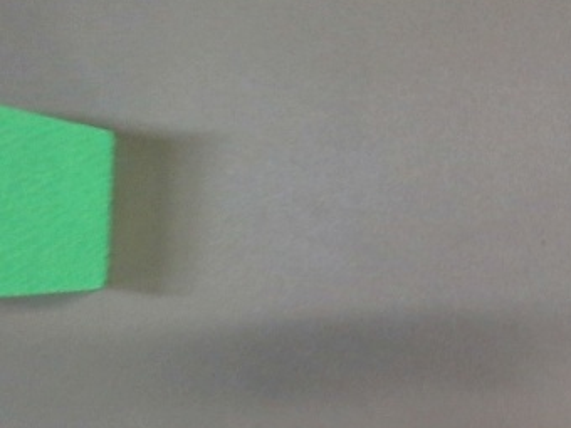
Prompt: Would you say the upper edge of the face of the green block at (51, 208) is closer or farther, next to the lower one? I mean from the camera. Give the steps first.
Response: Normal (right, down, forward): [0.88, 0.15, -0.45]
Result: Closer.

